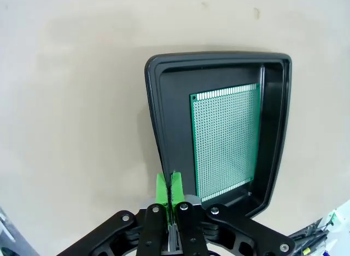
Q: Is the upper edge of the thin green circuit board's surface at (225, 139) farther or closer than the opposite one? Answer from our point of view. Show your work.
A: Normal (right, down, forward): [0.35, 0.34, -0.88]
Result: Closer.
